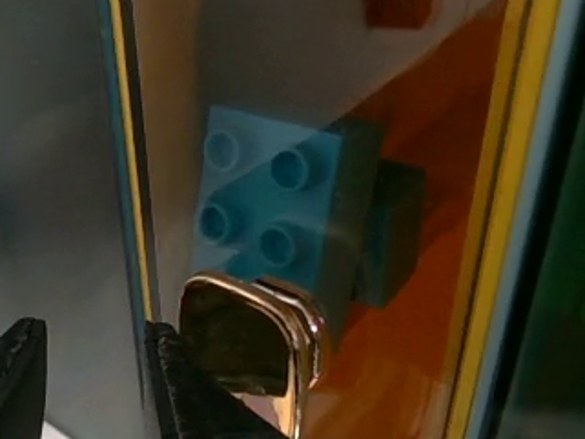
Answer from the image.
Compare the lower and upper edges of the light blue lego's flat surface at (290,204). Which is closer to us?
upper
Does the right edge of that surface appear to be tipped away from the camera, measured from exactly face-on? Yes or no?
no
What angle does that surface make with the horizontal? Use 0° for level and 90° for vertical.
89 degrees
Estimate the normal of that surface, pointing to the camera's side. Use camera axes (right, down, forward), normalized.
x=-0.53, y=0.38, z=-0.76
